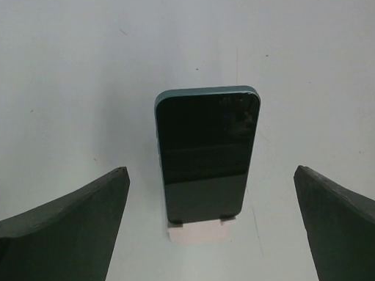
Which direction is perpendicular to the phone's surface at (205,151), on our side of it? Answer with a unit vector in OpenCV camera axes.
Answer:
x=0.10, y=0.66, z=-0.75
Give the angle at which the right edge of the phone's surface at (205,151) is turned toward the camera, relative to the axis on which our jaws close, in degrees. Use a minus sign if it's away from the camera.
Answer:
-10
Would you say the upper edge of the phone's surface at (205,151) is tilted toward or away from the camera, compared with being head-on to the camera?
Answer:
toward
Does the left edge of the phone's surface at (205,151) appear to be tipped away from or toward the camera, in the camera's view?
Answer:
toward
